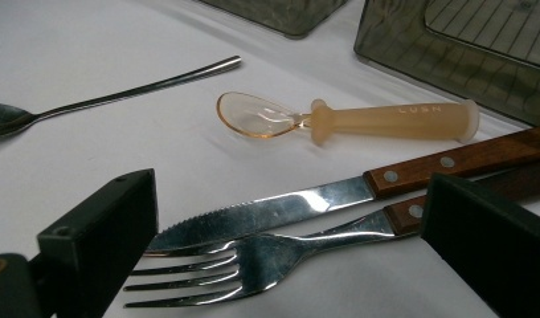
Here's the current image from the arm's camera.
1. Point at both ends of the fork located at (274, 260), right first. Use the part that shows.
(411, 208) and (127, 314)
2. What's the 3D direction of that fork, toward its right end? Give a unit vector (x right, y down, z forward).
x=0.94, y=-0.32, z=0.14
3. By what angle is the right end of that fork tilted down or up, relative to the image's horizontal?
up by 21°
